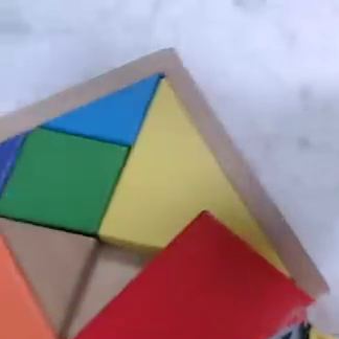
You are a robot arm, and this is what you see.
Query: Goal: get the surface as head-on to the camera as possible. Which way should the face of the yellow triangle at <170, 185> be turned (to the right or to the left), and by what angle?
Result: Turn it right by 7°.
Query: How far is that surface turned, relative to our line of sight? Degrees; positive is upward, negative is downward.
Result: 26
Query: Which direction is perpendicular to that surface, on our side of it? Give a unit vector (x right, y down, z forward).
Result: x=-0.11, y=-0.46, z=-0.88
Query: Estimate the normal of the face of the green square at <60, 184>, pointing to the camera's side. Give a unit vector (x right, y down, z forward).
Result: x=-0.17, y=-0.45, z=-0.88
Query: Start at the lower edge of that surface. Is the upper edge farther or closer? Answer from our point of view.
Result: Farther.
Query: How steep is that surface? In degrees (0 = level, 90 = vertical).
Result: 1°.
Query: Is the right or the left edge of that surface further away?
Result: Left.
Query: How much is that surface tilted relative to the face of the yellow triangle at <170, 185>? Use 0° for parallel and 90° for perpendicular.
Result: 3°.
